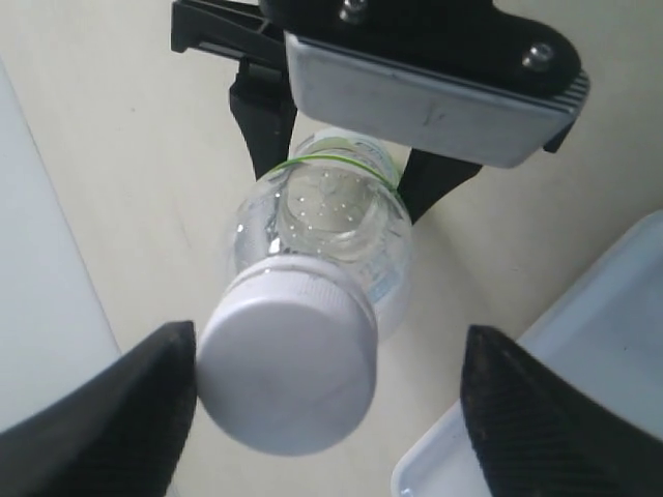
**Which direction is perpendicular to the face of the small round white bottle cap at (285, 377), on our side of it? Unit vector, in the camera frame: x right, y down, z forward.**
(-0.09, 0.30, -0.95)

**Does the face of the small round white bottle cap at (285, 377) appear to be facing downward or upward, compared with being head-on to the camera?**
downward

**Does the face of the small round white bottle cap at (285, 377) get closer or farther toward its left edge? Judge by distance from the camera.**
farther

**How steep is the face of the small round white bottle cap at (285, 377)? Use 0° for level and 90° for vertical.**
27°

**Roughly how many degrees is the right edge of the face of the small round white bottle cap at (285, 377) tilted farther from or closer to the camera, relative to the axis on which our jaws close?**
6° closer to the camera

